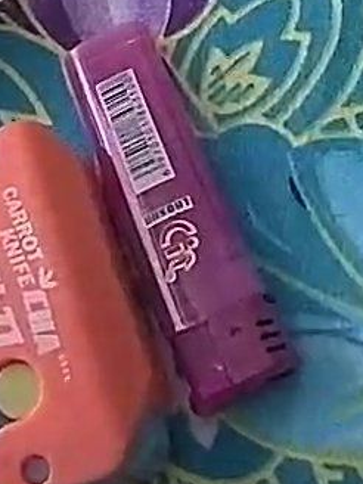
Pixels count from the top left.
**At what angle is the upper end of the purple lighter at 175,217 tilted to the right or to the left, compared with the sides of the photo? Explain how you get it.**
Ends: upper 105,32; lower 250,398
Result: 22 deg to the left.

